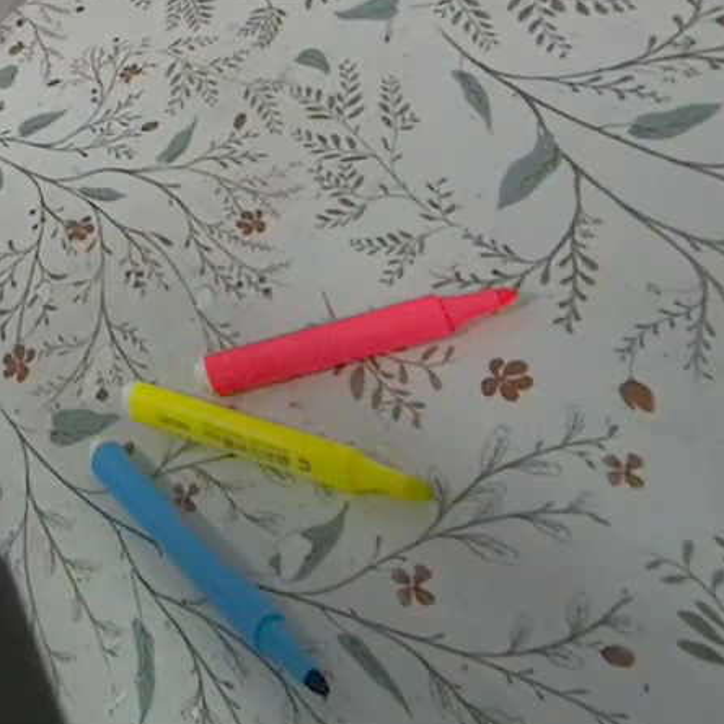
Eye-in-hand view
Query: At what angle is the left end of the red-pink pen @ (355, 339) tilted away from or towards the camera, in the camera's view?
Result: away by 5°
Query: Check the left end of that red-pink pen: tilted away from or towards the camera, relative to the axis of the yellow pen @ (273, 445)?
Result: towards
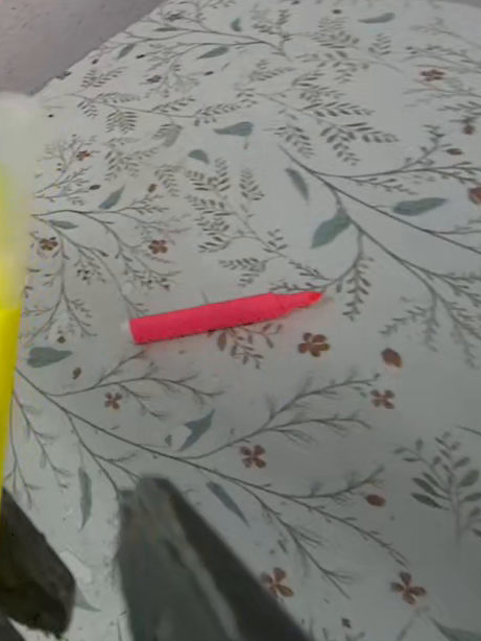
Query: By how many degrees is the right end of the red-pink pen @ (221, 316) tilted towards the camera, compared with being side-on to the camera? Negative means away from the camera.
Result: -2
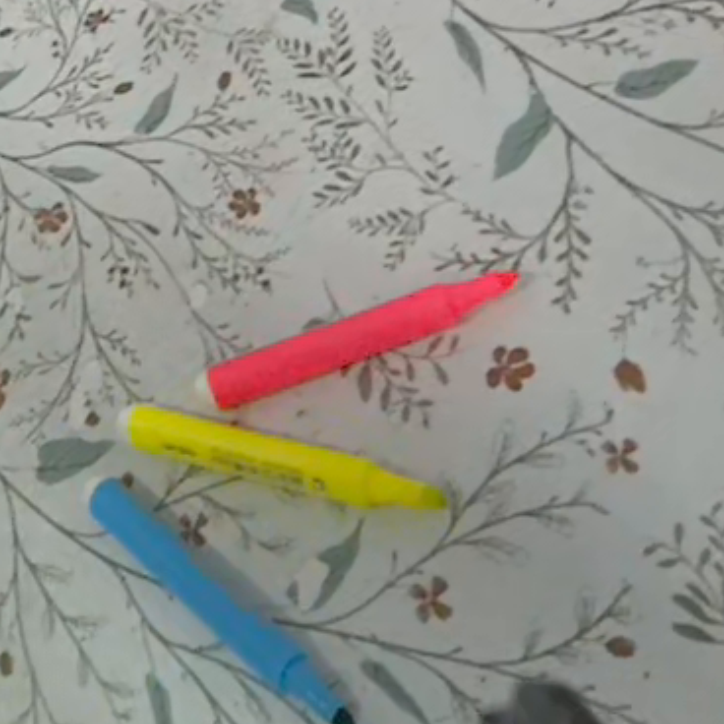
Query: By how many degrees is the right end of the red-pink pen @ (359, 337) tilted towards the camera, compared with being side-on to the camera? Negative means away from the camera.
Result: 3
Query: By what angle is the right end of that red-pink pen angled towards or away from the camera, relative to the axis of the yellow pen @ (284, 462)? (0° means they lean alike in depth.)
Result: away by 15°
